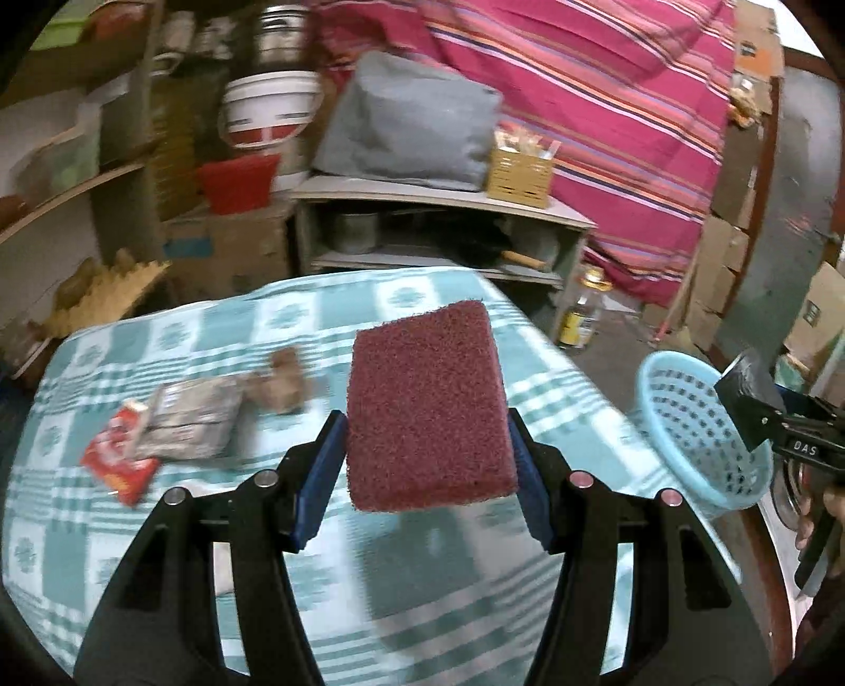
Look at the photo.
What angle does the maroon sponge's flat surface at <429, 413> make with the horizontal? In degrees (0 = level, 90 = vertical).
22°
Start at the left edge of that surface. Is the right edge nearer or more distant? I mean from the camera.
nearer
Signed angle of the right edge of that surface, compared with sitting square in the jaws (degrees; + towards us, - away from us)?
16
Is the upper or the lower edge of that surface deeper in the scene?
upper
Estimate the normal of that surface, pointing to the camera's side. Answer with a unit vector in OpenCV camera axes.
(-0.26, -0.65, -0.72)
